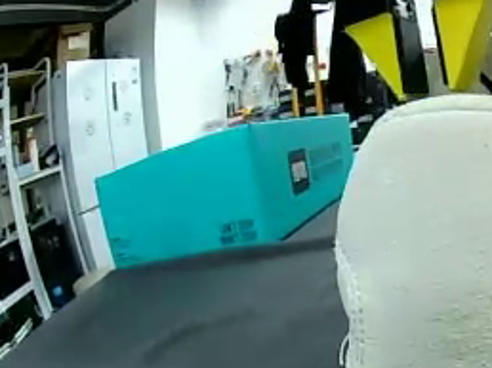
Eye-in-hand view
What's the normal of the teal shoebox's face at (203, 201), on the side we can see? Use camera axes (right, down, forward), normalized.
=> (-0.51, 0.19, -0.84)
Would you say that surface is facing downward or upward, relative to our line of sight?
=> down
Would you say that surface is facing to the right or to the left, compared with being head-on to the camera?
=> left
